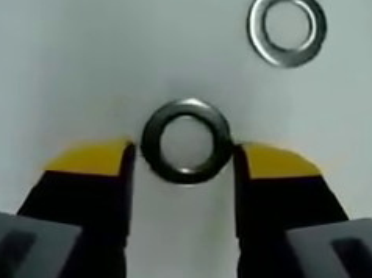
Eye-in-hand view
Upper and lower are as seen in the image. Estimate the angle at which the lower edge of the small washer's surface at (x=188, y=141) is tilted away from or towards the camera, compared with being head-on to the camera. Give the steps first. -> Normal (right, down, forward): (0.02, 0.12, -0.99)
Result: 7 degrees away.
